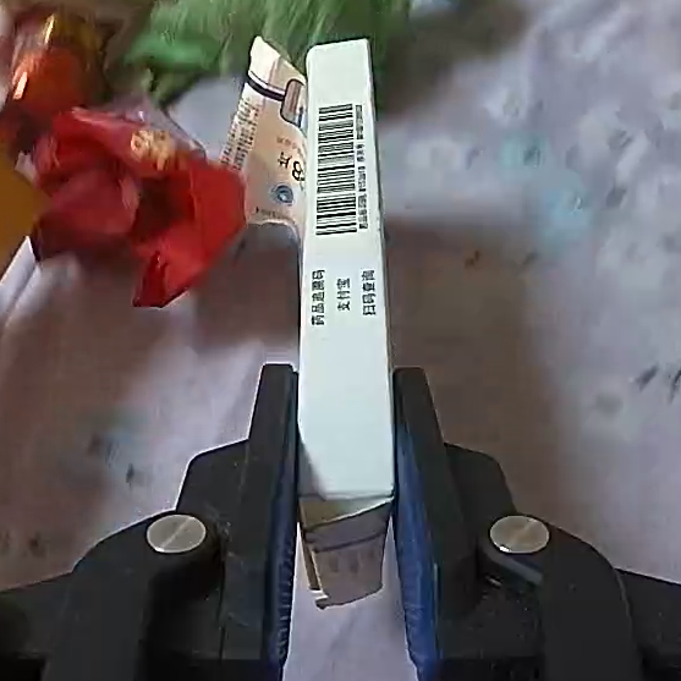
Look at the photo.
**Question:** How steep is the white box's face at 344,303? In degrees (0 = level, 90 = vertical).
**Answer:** 7°

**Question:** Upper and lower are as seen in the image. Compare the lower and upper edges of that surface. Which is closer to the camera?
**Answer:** lower

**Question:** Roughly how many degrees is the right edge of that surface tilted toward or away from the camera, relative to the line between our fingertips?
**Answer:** 6° toward

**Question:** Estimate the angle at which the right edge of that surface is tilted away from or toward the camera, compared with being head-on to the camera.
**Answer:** 6° toward

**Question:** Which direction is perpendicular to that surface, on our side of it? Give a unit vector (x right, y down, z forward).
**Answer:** x=-0.09, y=-0.53, z=-0.84

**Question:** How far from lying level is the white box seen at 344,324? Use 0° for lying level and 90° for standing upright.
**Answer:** 2°

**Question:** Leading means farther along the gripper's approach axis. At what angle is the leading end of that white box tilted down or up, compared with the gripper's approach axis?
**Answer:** 33° up

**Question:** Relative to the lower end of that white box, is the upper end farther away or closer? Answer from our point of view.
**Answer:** farther away

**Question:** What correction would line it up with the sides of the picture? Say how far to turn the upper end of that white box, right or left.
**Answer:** turn it 1° right

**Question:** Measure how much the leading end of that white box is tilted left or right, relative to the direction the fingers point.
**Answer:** 0°

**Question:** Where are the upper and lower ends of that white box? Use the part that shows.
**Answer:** 339,41 and 347,605

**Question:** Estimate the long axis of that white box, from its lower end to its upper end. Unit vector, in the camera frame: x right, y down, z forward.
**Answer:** x=-0.01, y=-0.85, z=0.52

